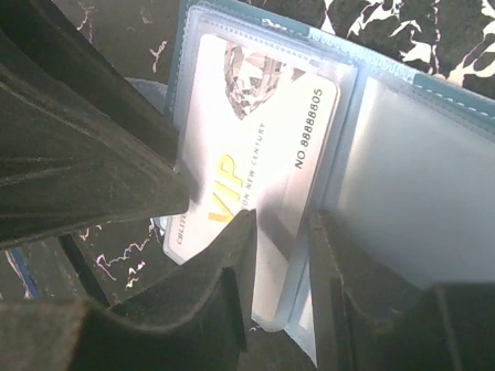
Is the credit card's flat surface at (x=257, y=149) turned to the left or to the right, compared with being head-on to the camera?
to the left

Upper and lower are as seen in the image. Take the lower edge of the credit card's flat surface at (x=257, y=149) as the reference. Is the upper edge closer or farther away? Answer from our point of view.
closer

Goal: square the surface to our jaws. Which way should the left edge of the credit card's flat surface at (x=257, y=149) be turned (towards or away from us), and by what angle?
turn it towards us by 38°

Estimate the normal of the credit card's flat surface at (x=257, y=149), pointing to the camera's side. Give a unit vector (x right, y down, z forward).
[-0.67, 0.21, -0.71]

